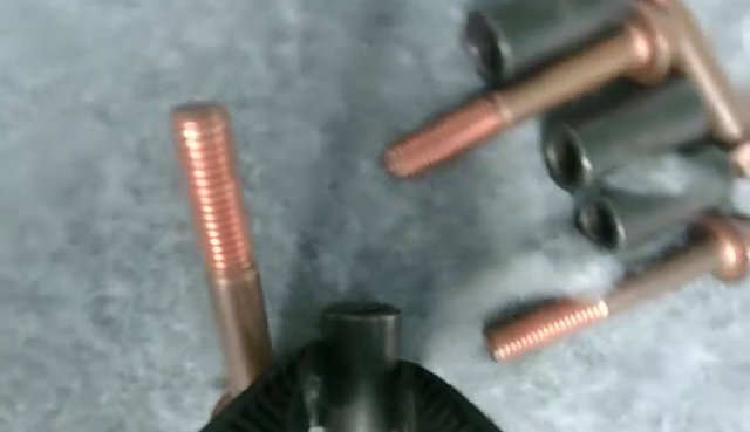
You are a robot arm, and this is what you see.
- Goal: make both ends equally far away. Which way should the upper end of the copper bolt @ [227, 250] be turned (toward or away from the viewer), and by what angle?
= turn it 16 degrees away from the viewer
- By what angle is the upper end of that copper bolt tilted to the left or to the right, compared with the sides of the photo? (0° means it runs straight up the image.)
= 12 degrees to the left
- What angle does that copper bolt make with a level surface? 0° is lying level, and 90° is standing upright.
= 9 degrees
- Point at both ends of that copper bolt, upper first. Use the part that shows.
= [196, 103] and [255, 390]
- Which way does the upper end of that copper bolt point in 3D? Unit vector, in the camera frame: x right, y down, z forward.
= (-0.10, -0.97, -0.23)
